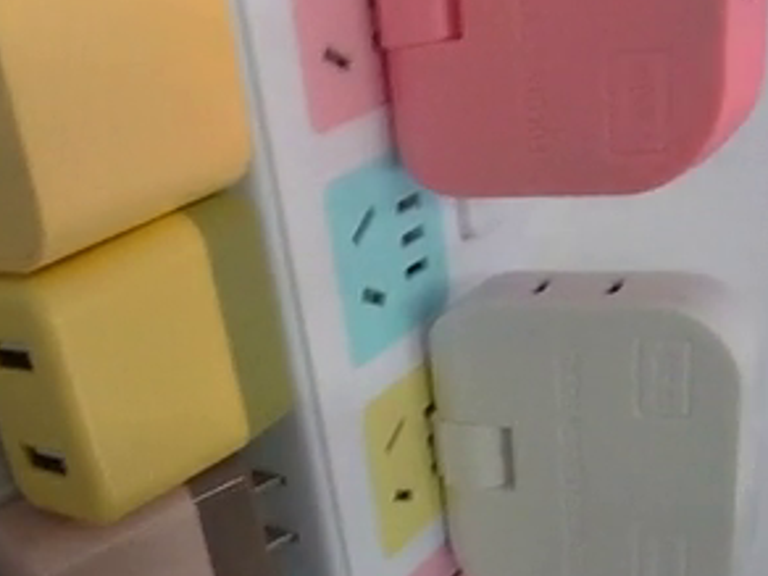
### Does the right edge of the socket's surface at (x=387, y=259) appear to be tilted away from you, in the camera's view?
Yes.

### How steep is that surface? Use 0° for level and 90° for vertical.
1 degree.

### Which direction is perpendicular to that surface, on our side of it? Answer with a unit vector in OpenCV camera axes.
[0.79, 0.07, -0.60]

